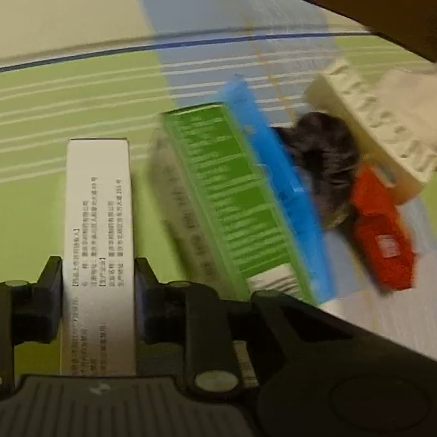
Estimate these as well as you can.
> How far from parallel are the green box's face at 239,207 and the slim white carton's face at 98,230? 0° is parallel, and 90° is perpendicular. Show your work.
Normal (right, down, forward): x=0.28, y=-0.35, z=-0.90
Other normal: x=0.26, y=-0.32, z=-0.91
Result: 2 degrees
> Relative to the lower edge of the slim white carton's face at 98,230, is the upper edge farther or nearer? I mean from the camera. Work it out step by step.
Normal (right, down, forward): x=0.26, y=-0.32, z=-0.91
Result: Farther
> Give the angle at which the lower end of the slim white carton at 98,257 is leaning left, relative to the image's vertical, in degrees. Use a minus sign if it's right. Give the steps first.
Ends: lower 102,375; upper 95,138
Result: -2
